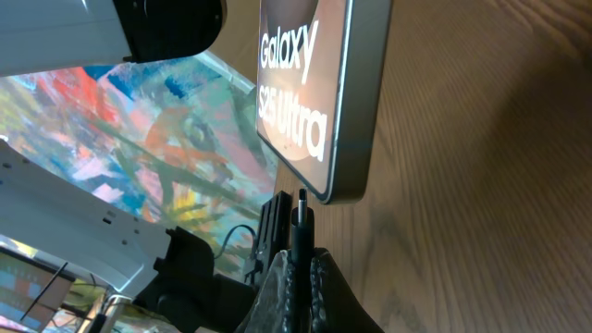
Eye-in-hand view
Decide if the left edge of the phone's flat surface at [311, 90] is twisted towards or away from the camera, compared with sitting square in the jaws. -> Away
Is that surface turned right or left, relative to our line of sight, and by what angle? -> 68 deg left
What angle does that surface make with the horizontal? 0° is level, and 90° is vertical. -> 33 deg
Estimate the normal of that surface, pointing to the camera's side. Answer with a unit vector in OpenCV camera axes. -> [-0.95, 0.04, -0.32]
